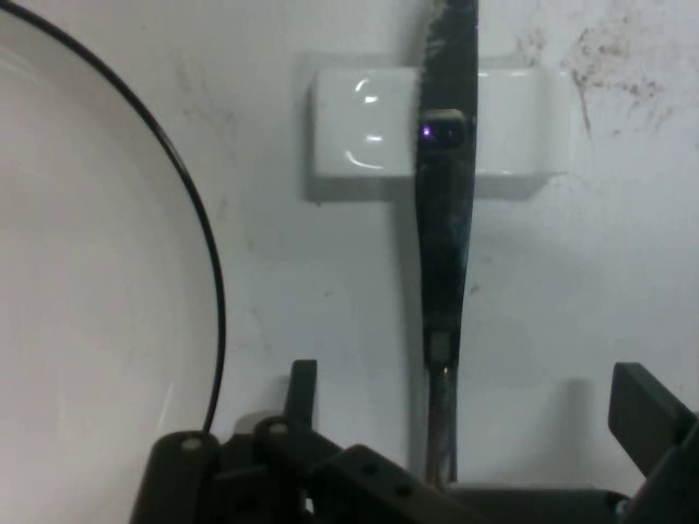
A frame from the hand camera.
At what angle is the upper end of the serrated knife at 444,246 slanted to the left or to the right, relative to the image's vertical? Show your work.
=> Ends: upper 451,0; lower 439,487
Result: 1 degree to the right
